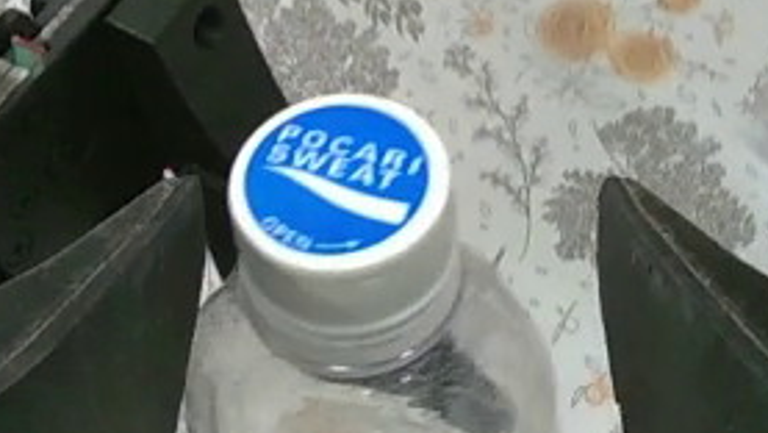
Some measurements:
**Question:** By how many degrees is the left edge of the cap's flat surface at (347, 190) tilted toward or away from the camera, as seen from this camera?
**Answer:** 6 deg away

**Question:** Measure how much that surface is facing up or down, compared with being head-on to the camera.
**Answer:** 37 deg up

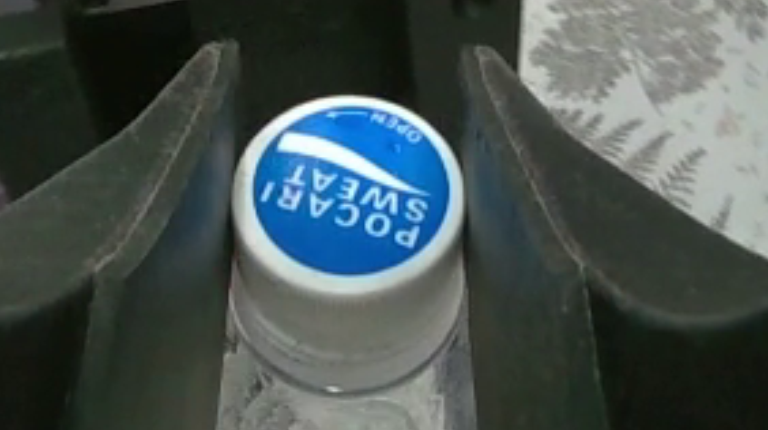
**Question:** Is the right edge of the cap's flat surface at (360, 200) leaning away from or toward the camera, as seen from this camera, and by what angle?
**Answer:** 3 deg away

